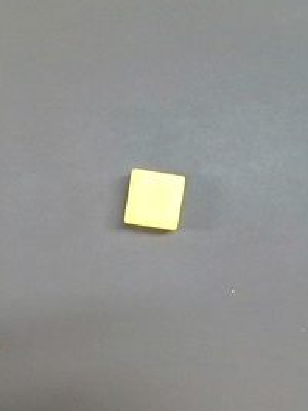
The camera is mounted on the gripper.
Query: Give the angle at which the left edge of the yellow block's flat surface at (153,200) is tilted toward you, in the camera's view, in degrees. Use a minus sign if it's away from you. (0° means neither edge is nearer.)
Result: -1
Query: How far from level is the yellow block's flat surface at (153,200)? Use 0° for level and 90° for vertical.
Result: 10 deg.
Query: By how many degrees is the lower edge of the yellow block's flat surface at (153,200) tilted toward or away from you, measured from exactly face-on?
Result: 8 deg away.
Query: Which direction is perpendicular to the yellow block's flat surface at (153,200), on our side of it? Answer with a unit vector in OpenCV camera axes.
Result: [-0.02, 0.14, -0.99]
